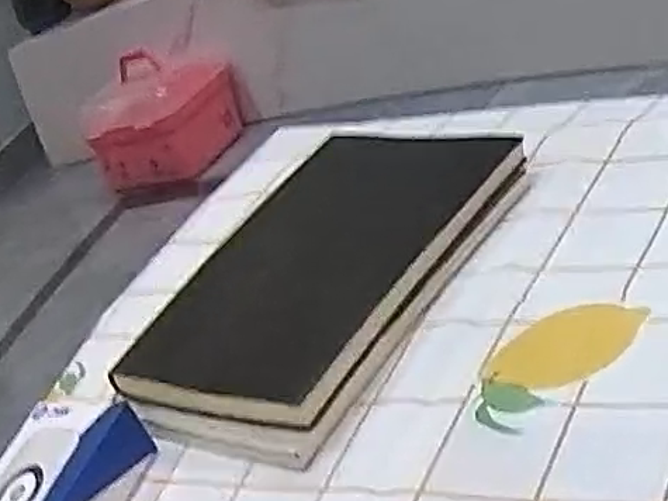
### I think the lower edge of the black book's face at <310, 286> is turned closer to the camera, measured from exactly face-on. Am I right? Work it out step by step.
Normal (right, down, forward): [-0.35, -0.81, -0.47]
Result: Yes.

